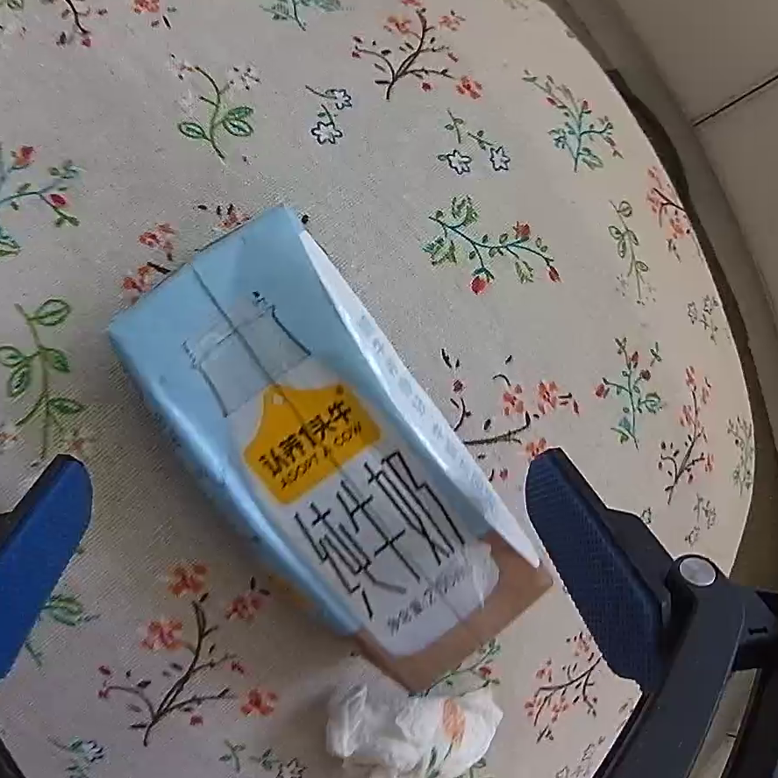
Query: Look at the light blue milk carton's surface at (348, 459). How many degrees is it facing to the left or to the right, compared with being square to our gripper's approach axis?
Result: Right by 5°.
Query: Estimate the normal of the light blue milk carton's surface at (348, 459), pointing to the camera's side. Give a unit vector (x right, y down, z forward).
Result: [0.23, 0.07, -0.97]
